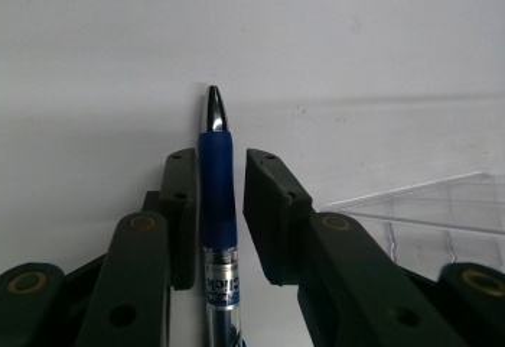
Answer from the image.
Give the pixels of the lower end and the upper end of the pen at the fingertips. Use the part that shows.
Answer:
column 224, row 346 and column 213, row 85
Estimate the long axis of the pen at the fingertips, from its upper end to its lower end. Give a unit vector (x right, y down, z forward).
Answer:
[0.05, 1.00, -0.04]
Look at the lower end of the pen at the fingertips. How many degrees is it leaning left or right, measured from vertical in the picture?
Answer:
Right by 2°.
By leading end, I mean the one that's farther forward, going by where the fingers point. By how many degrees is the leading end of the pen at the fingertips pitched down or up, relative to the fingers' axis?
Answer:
Up by 70°.
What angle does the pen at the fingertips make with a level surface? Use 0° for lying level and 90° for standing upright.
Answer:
4°.
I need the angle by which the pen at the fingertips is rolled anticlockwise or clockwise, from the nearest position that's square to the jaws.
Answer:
Anticlockwise by 2°.
